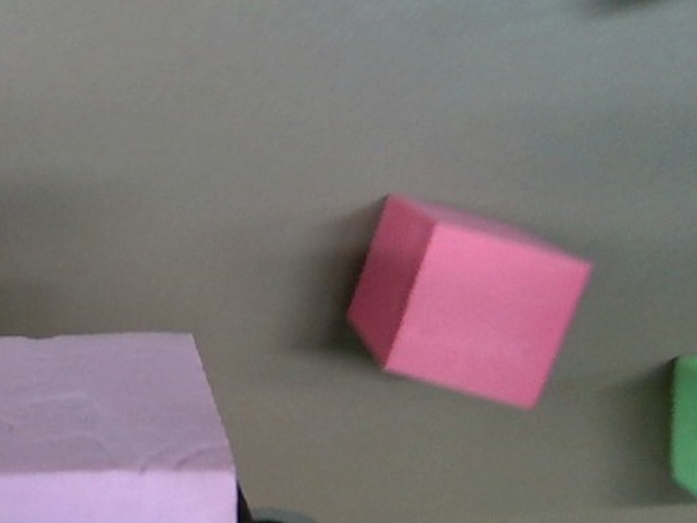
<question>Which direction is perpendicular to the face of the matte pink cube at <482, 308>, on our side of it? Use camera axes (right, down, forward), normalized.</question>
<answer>(0.22, 0.27, -0.94)</answer>
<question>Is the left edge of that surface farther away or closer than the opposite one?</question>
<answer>Closer</answer>
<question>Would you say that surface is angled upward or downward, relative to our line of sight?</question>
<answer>Down</answer>
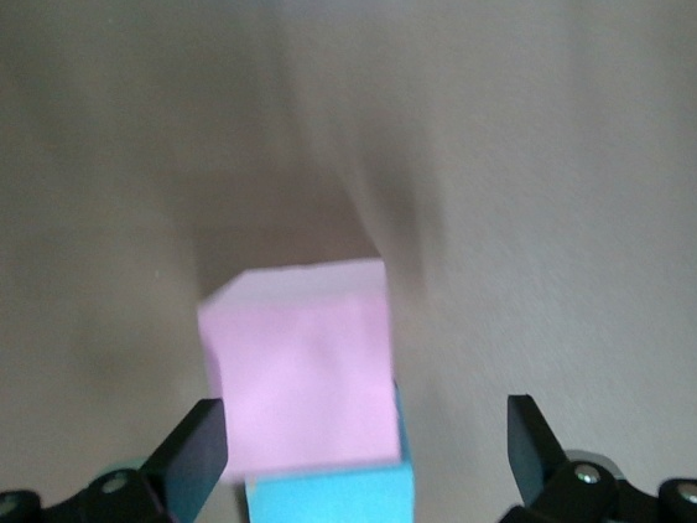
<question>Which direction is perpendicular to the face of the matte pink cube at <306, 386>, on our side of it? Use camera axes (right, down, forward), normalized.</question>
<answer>(0.00, 0.20, -0.98)</answer>
